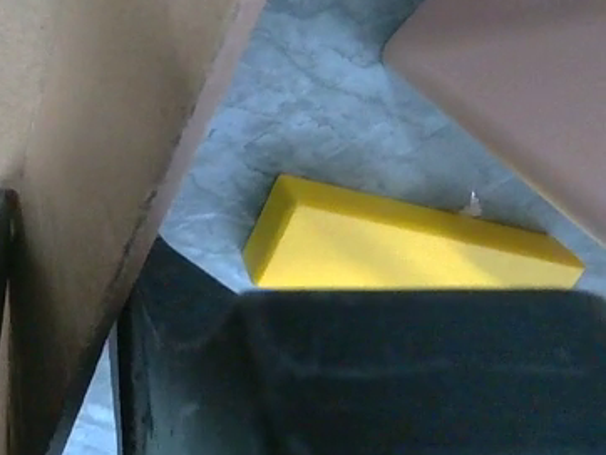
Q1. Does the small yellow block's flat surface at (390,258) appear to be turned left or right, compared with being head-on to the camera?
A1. right

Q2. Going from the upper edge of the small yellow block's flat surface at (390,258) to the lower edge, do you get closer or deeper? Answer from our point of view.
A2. deeper

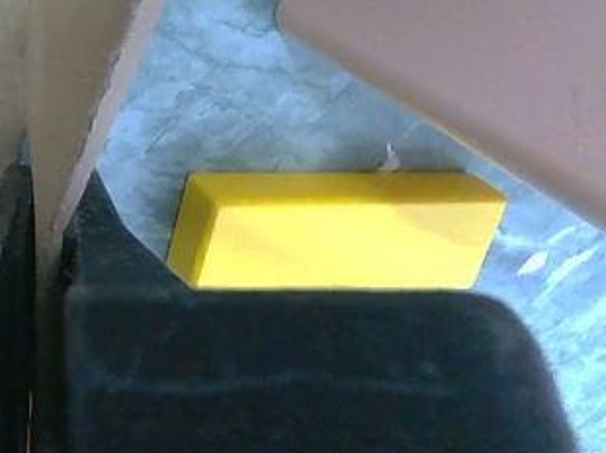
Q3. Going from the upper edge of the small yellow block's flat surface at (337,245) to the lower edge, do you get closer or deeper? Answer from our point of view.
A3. deeper

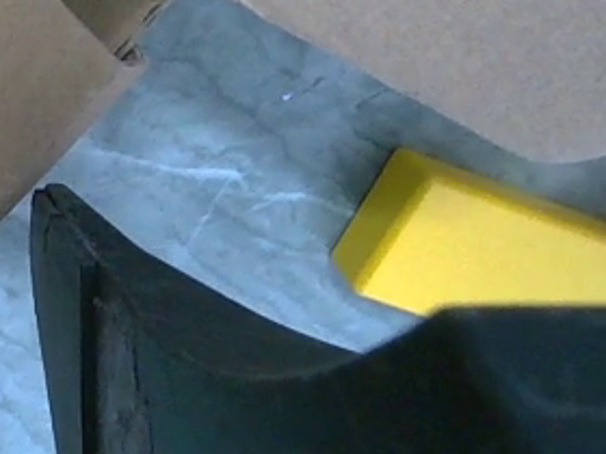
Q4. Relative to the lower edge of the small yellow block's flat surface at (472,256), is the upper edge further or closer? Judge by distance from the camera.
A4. closer

